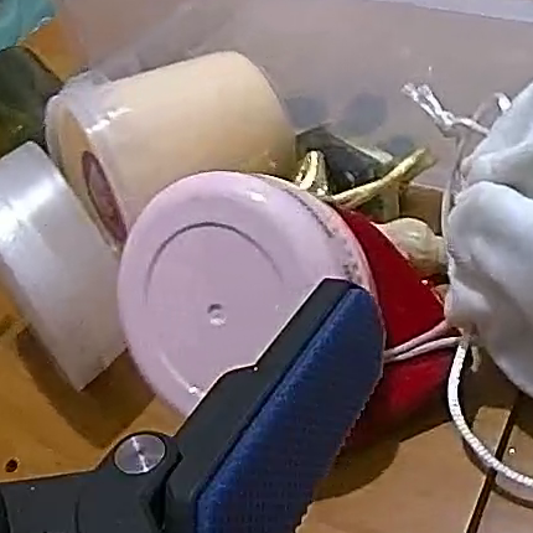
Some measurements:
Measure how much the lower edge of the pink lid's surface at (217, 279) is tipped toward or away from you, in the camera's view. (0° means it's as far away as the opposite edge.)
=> Away by 5°.
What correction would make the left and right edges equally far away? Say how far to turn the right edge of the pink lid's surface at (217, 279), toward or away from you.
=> Turn it away from me by 28°.
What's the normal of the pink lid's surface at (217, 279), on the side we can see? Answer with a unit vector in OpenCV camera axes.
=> (-0.42, 0.06, -0.91)
